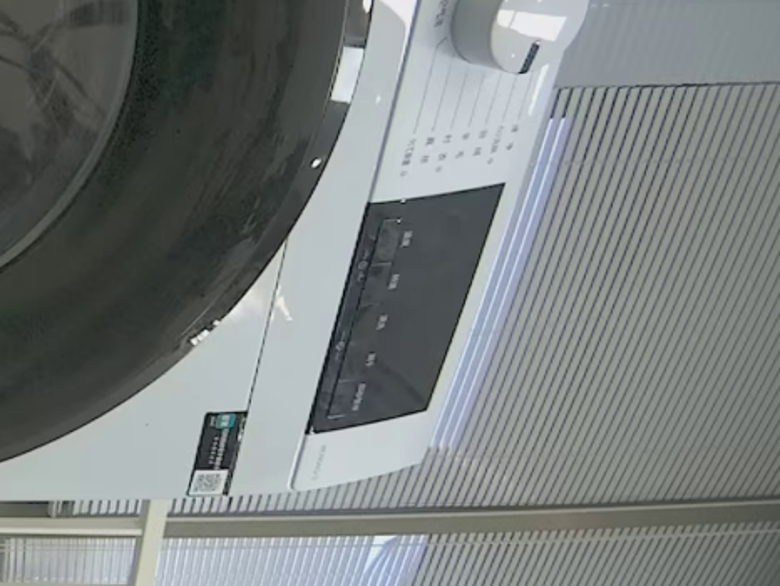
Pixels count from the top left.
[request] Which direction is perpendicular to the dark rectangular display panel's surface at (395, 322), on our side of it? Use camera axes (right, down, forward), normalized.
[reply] [0.57, 0.55, -0.61]
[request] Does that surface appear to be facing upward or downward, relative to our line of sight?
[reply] Down.
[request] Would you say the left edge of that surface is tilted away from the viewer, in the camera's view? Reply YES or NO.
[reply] NO
